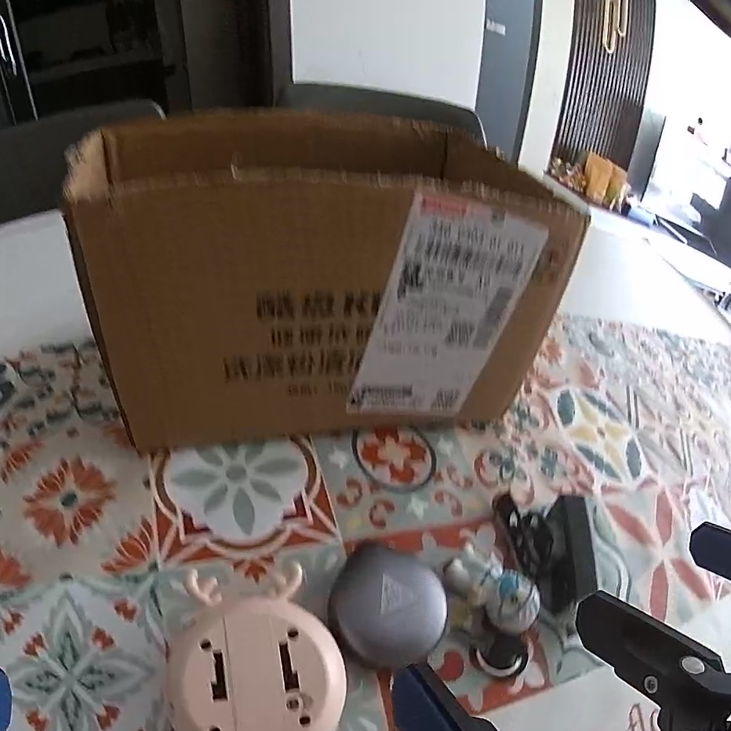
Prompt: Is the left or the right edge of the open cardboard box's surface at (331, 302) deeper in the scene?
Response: Right.

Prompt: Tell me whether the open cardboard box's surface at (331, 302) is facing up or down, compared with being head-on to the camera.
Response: Down.

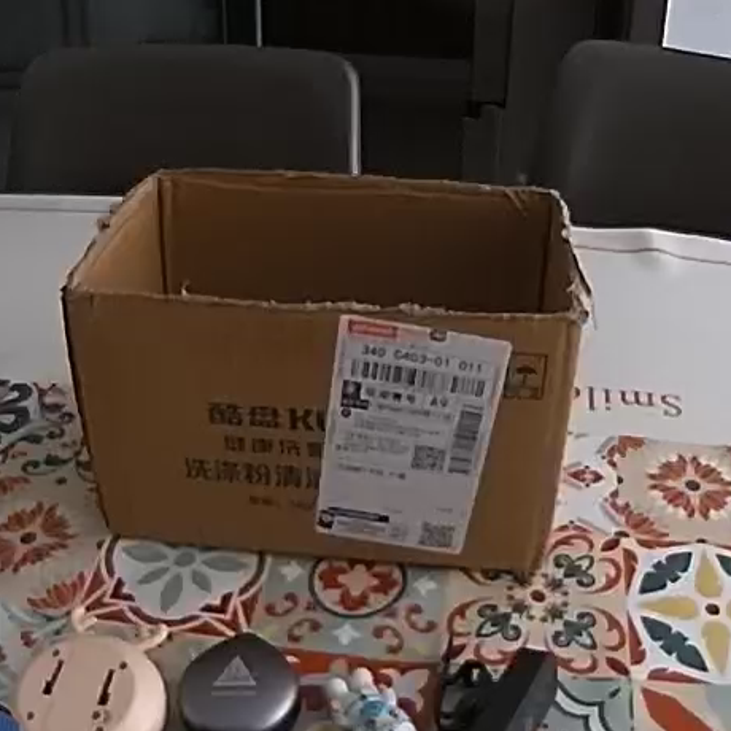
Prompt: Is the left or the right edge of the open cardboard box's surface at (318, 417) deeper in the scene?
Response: Left.

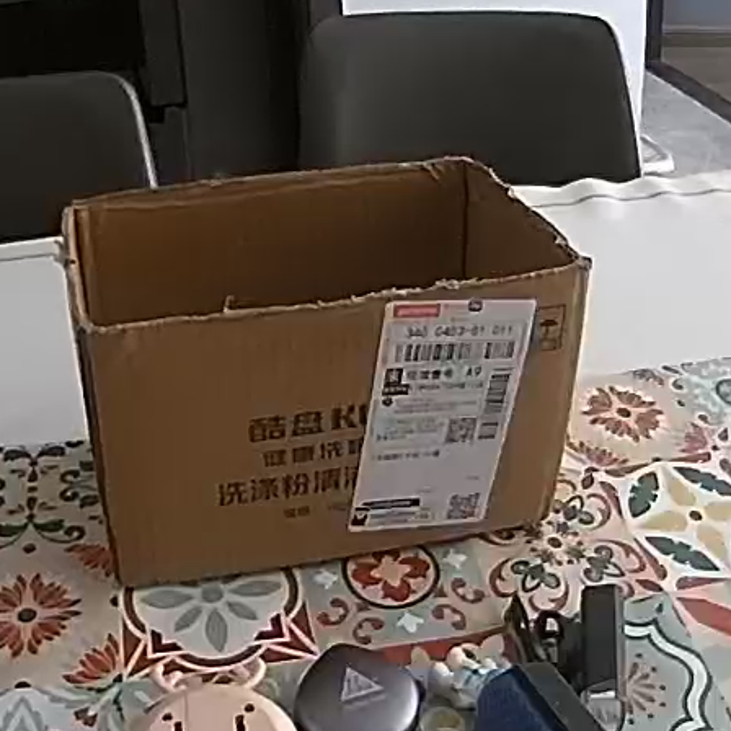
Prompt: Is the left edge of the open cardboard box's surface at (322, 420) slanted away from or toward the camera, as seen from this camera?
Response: Toward.

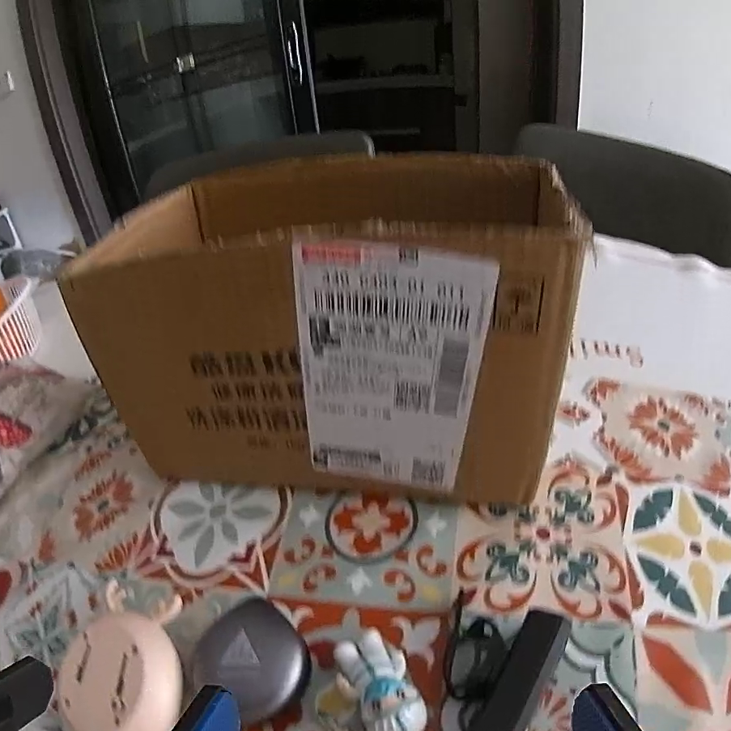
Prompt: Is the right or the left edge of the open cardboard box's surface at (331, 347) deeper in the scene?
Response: Left.

